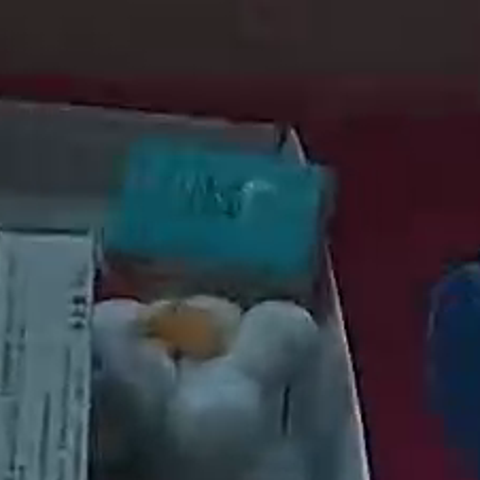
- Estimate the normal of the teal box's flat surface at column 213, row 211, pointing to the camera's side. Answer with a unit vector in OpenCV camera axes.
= [0.03, -0.56, -0.82]
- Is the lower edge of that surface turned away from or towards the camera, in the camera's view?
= towards the camera
